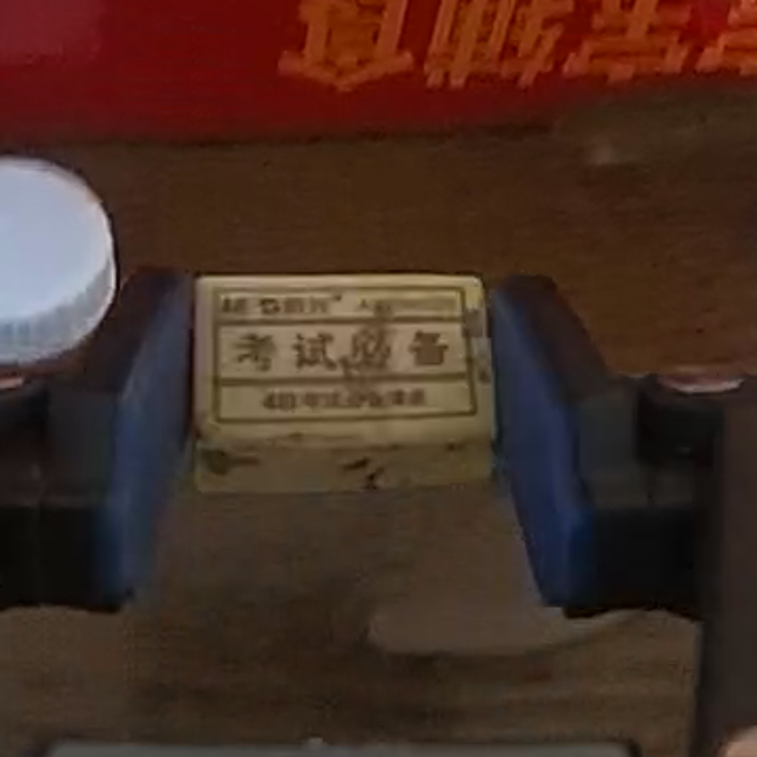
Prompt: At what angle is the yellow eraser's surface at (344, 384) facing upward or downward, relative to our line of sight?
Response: 21 degrees upward

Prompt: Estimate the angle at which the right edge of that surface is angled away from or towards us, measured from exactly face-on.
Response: 0 degrees

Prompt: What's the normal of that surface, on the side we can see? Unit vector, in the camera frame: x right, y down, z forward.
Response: [0.02, -0.36, -0.93]

